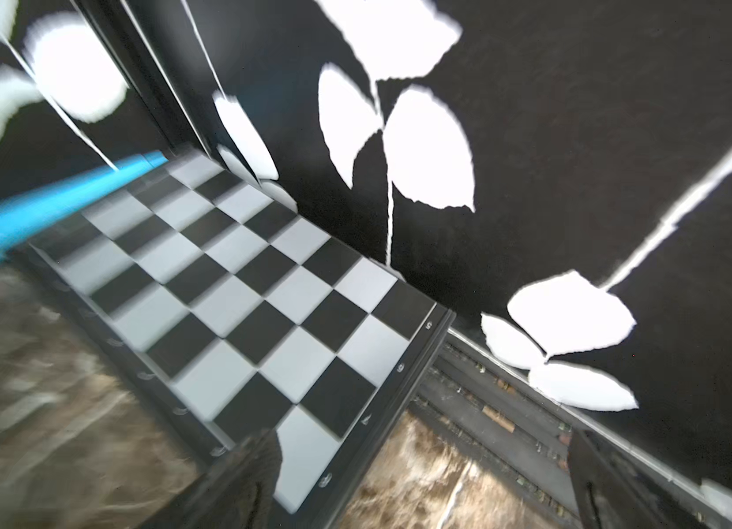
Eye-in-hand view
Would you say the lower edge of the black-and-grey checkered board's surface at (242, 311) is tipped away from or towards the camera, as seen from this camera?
towards the camera
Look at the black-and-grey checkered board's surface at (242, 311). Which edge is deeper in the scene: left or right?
the left edge
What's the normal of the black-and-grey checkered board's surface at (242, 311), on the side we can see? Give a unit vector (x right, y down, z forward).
x=-0.09, y=-0.59, z=-0.80
